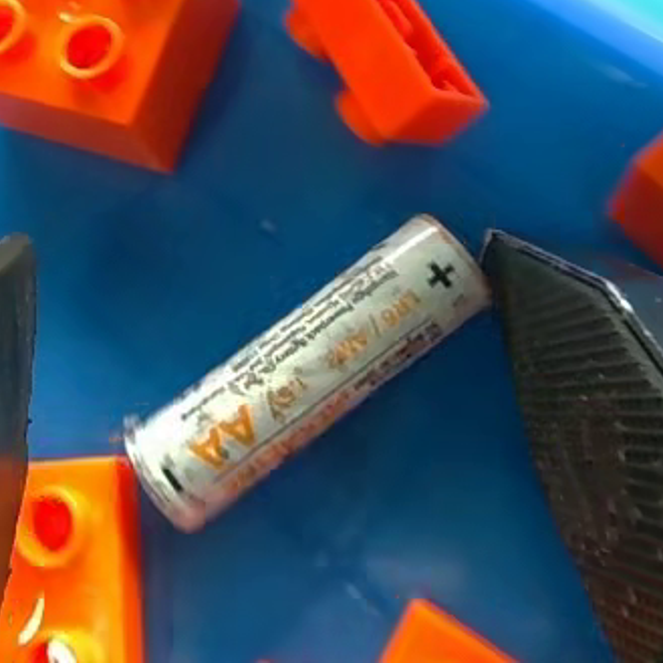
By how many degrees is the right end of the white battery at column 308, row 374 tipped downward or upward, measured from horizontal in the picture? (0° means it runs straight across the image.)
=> 39° up
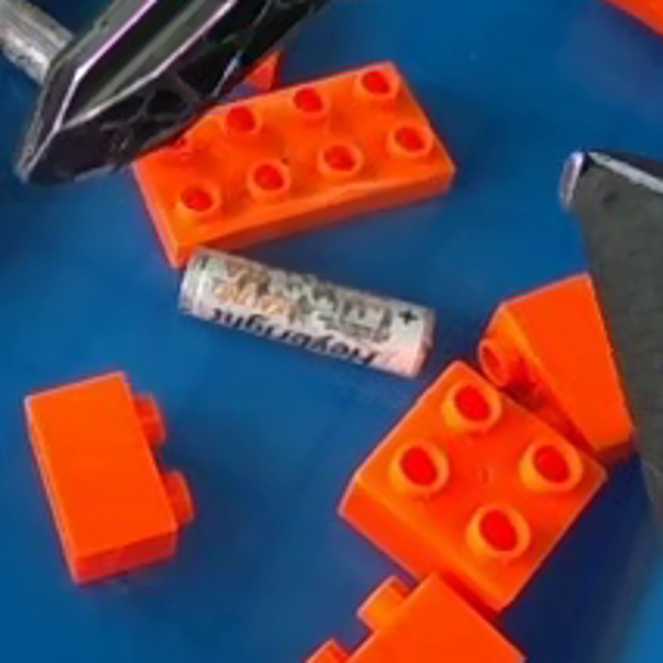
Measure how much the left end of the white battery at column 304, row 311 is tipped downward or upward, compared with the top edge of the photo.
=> 15° up
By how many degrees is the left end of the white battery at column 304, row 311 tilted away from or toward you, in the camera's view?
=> 1° away
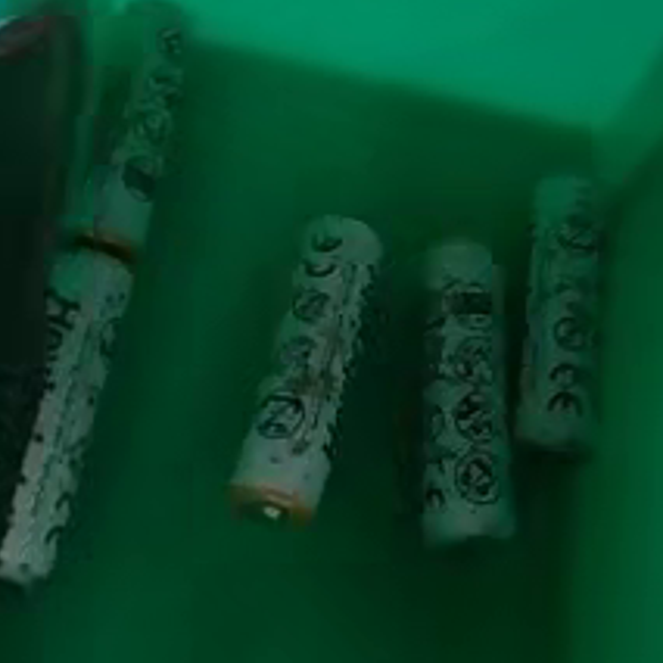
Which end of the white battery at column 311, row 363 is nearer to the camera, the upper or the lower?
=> Lower
